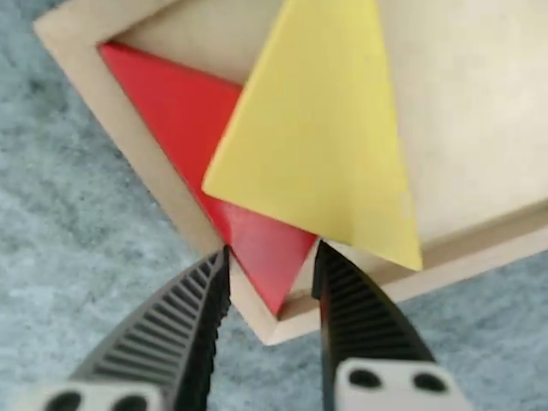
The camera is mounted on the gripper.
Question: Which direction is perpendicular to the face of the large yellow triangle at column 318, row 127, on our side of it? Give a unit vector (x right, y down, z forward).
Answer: (0.06, 0.56, -0.83)

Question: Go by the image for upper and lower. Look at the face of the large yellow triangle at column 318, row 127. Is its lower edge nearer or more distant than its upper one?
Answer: More distant.

